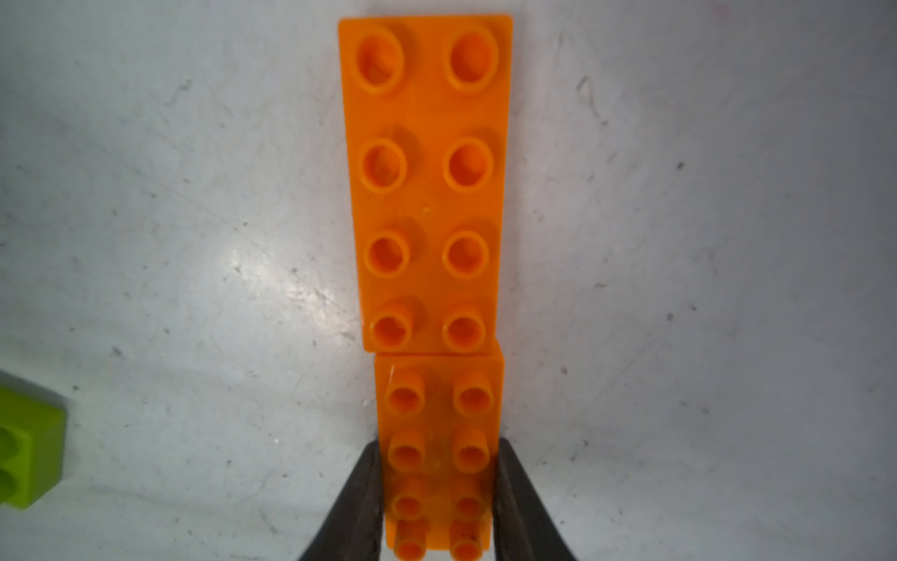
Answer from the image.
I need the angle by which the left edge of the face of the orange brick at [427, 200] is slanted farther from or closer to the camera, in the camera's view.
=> farther from the camera by 3°
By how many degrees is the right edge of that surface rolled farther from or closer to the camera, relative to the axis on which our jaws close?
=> closer to the camera by 1°
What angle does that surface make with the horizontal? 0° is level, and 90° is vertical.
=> 1°
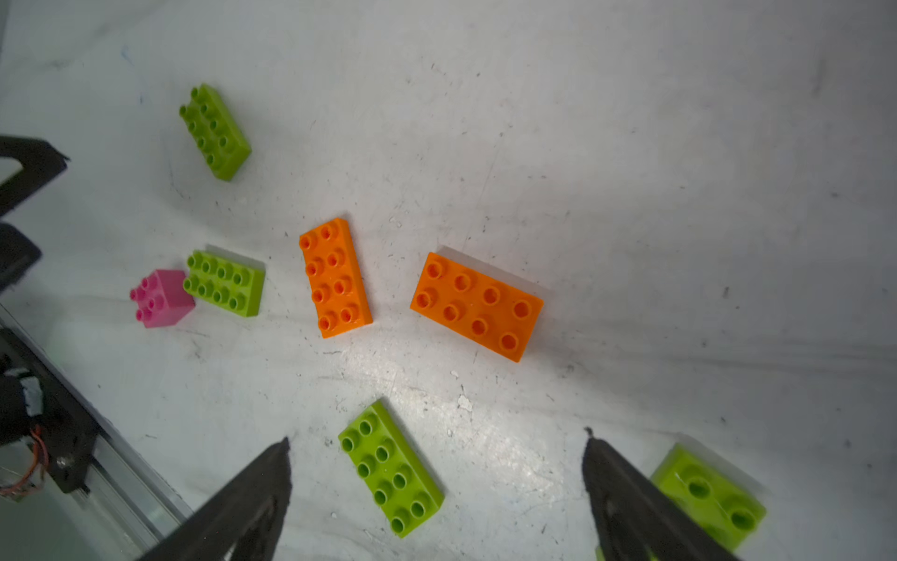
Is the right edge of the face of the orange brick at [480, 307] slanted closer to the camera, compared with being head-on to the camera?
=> yep
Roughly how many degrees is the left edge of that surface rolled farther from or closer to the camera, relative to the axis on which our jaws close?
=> farther from the camera by 19°
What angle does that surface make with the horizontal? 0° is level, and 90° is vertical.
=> 3°
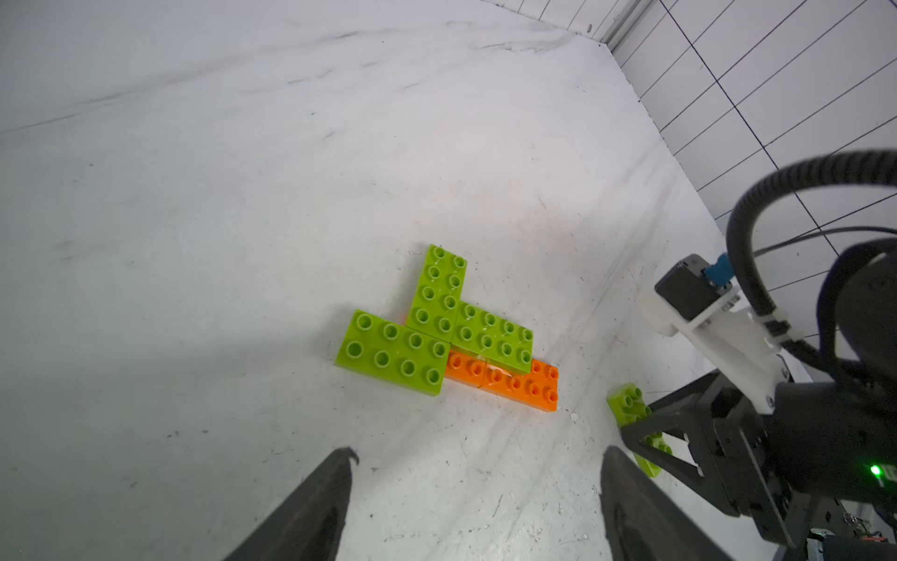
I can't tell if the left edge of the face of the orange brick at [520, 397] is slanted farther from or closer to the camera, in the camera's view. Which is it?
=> closer to the camera
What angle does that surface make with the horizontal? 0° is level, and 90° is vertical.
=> 4°
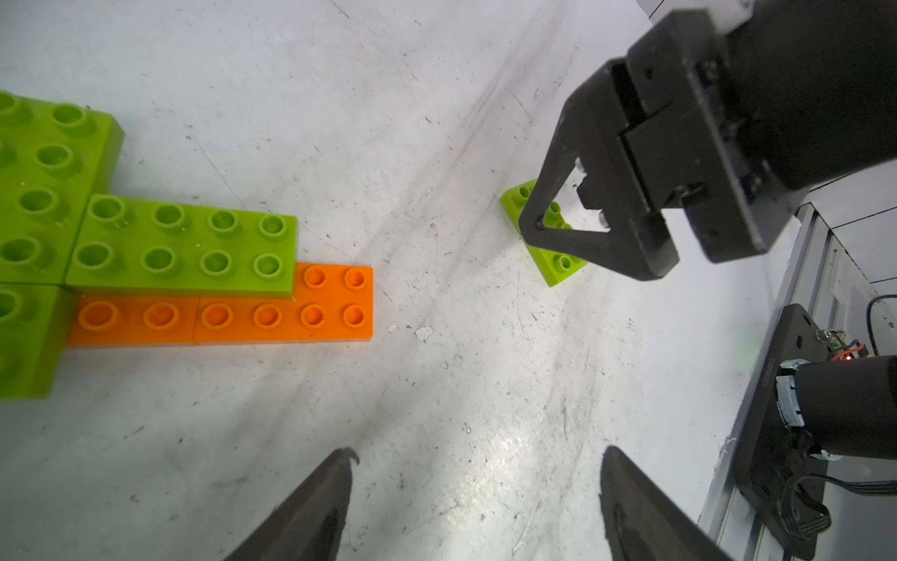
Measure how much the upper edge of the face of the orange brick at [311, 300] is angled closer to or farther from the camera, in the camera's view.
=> farther from the camera by 10°
